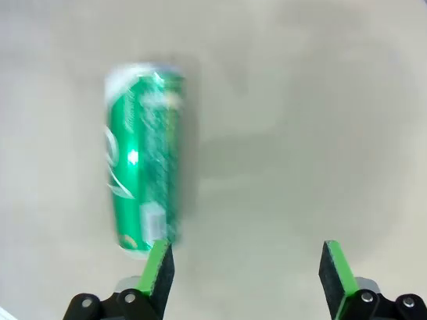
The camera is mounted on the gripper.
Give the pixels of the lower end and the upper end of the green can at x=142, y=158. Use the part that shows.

x=147, y=253 and x=146, y=63

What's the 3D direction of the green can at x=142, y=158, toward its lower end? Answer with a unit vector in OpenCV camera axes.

(-0.05, 0.97, 0.23)

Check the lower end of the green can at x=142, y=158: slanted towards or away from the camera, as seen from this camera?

Away from the camera.

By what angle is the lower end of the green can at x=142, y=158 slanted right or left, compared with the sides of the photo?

0°.

